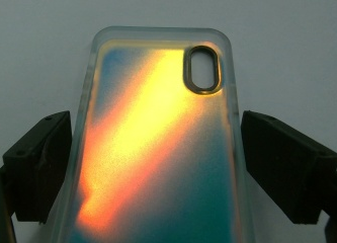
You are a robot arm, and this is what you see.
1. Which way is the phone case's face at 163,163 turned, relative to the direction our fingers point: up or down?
Up.
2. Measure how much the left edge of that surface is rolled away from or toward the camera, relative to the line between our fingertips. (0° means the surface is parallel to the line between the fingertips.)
Away by 3 deg.
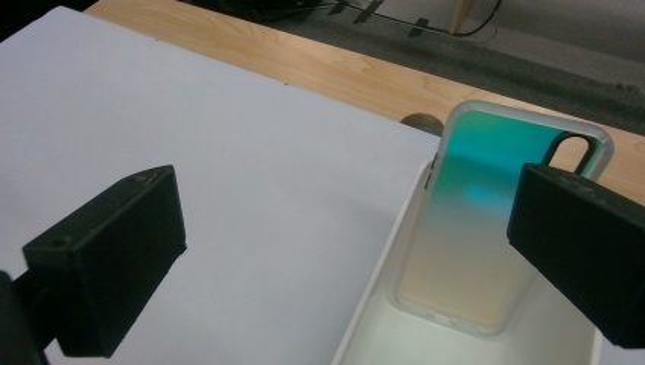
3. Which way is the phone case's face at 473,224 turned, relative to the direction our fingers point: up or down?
Down.
